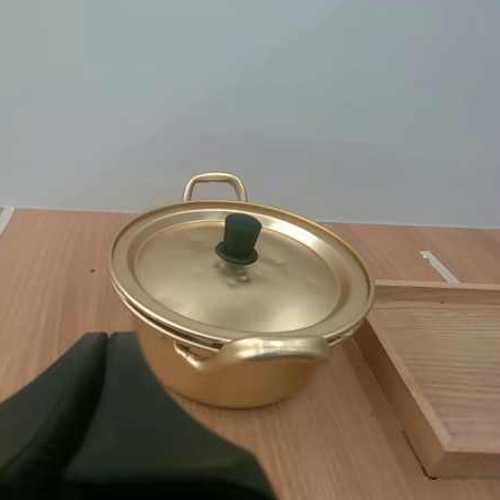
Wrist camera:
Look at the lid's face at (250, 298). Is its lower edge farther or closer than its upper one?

Closer.

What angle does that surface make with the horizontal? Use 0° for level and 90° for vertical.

2°.

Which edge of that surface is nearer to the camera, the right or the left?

The left edge.

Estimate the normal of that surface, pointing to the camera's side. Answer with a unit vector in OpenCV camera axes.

(0.15, -0.84, -0.53)

